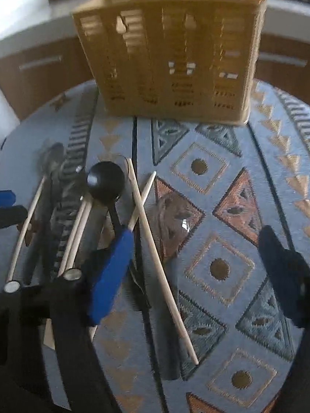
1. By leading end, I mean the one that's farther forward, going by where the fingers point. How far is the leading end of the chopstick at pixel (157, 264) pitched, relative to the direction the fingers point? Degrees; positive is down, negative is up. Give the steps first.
Ends: upper (128, 158); lower (196, 364)
Axis, lower to upper (right, down, forward): x=-0.27, y=-0.87, z=0.42
Fingers: x=0.17, y=-0.39, z=0.91
Result: -44
